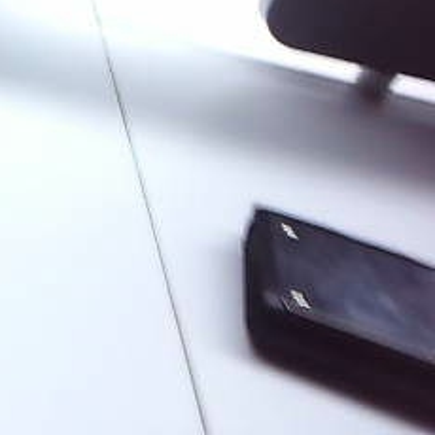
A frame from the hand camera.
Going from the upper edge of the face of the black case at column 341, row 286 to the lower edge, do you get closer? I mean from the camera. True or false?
true
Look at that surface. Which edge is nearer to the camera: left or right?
the left edge
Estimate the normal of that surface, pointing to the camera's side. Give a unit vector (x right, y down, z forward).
[0.42, -0.69, -0.59]
